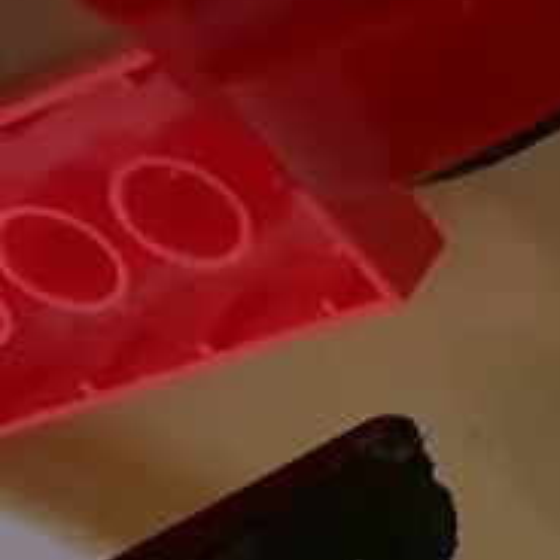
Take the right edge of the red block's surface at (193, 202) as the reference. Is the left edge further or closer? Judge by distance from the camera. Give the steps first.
Normal (right, down, forward): (-0.45, 0.66, -0.60)
Result: further
